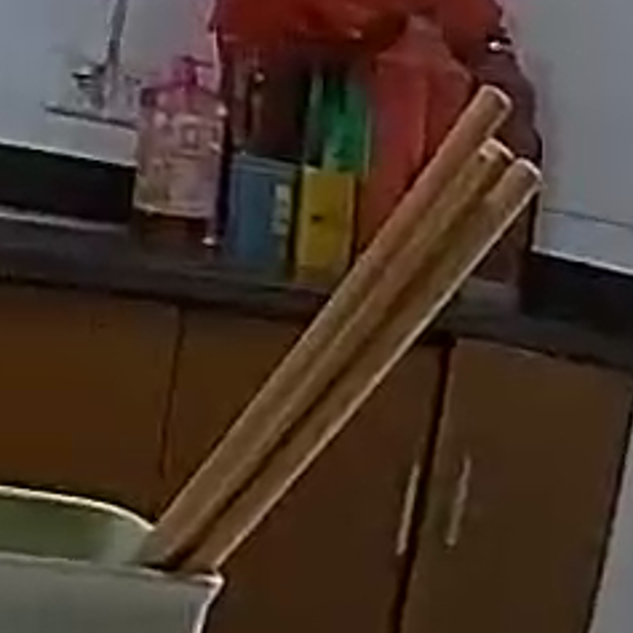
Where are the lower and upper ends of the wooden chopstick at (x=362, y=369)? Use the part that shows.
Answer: (x=192, y=579) and (x=521, y=153)
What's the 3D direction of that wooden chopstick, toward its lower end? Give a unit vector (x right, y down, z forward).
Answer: [-0.63, 0.77, 0.09]
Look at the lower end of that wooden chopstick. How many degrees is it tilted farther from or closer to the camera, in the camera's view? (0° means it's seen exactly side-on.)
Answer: Farther from the camera by 5°
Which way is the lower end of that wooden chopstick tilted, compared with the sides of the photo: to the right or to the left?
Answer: To the left
